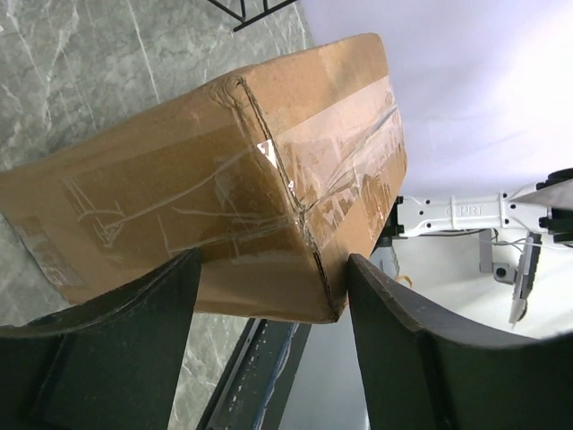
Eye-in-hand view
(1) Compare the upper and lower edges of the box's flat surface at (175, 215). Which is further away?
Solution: the lower edge
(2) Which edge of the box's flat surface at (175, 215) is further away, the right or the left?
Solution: the left edge
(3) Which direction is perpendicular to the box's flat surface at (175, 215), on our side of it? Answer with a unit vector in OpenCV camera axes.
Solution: [-0.42, 0.50, -0.75]
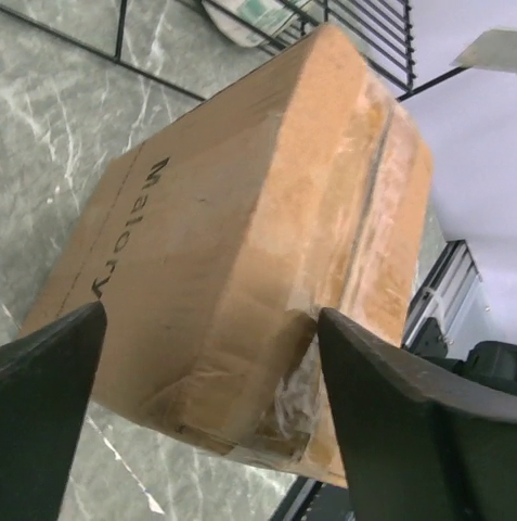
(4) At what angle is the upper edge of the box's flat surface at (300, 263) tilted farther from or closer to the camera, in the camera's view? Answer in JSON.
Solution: {"direction": "farther", "degrees": 8}
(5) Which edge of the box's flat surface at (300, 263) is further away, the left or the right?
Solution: the right edge
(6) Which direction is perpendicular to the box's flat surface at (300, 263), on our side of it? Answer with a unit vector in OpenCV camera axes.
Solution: [0.66, -0.10, -0.75]
